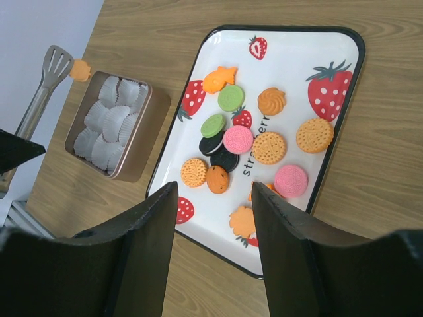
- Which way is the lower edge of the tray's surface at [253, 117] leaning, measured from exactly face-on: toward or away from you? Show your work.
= Normal (right, down, forward): x=-0.50, y=-0.19, z=-0.85
Result: toward me
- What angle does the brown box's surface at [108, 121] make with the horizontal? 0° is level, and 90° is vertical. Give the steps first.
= Normal (right, down, forward): x=-0.48, y=-0.18, z=-0.86
Up: x=-0.50, y=-0.19, z=-0.85
Result: 2°
